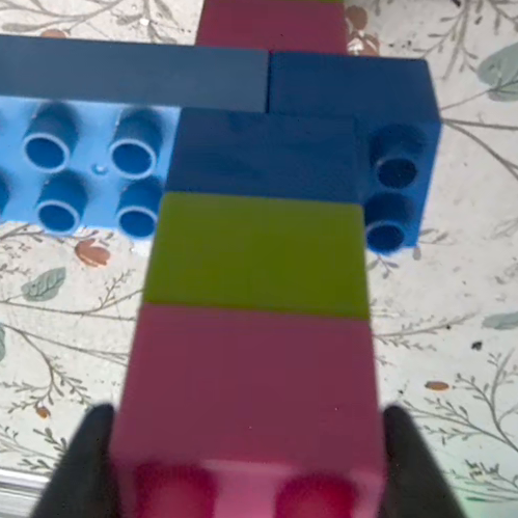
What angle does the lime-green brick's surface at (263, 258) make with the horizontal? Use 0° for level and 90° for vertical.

89°

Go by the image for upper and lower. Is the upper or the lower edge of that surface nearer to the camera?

lower

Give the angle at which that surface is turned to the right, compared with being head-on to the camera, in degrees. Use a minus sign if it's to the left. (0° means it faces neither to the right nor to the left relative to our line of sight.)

5

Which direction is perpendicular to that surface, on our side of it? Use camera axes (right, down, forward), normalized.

[0.06, -0.62, -0.78]

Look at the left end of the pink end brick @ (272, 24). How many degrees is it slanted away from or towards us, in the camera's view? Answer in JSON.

{"direction": "towards", "degrees": 1}

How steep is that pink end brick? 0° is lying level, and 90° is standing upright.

2°

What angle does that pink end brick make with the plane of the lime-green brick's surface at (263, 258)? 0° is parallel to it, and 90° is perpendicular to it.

1°

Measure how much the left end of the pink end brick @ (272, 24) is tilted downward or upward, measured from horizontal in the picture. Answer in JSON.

{"direction": "up", "degrees": 3}

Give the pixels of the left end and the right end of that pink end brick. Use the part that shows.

(196, 20) and (348, 29)

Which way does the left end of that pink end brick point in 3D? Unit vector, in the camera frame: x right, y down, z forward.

[-1.00, -0.05, -0.01]

